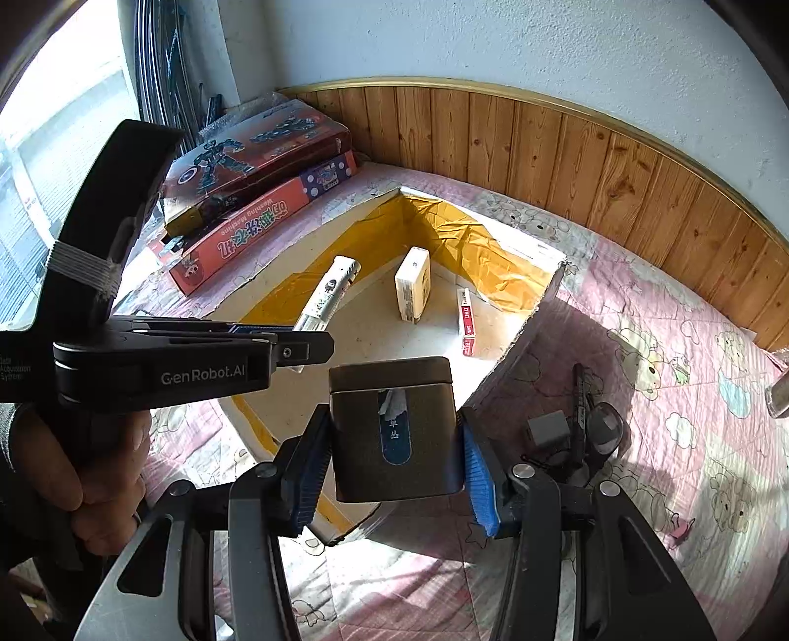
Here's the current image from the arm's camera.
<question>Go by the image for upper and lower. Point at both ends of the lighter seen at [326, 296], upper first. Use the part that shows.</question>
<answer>[351, 256] and [303, 336]</answer>
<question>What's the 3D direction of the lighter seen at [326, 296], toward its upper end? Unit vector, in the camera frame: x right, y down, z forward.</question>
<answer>[0.42, -0.84, 0.34]</answer>
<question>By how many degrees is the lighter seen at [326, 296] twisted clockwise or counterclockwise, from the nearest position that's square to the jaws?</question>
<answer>clockwise by 29°</answer>
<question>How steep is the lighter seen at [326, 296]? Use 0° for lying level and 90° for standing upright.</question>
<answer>13°</answer>
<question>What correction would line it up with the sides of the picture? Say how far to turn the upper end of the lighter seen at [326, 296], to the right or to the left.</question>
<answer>turn it to the left by 31°</answer>
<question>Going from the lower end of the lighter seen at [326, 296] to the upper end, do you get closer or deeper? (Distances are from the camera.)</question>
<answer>deeper</answer>
